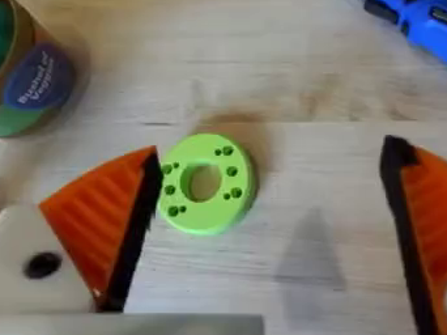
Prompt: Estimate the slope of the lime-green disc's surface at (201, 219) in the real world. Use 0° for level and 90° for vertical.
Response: 1 deg

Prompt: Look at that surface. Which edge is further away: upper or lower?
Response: the upper edge

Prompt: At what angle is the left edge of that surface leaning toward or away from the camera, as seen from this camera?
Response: 21 deg away from the camera

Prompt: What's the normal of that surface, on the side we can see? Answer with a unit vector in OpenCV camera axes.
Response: x=-0.31, y=-0.30, z=-0.91

